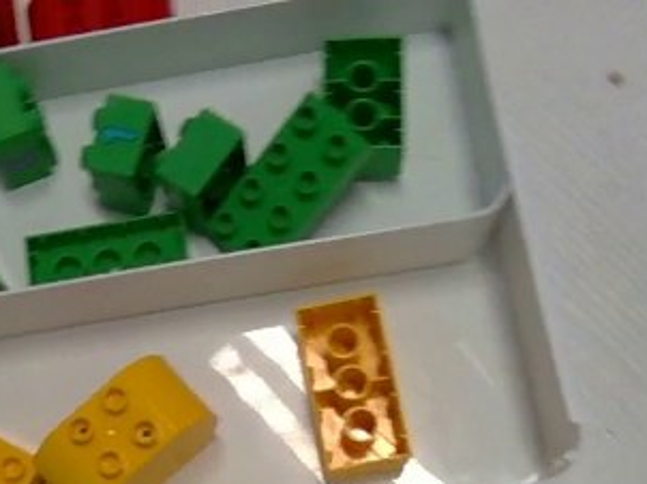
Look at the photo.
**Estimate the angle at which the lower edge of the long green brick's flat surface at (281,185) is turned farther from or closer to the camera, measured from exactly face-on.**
13° closer

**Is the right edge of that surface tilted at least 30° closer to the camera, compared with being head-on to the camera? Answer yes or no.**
No

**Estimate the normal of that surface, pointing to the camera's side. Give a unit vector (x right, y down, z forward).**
x=-0.27, y=-0.15, z=-0.95

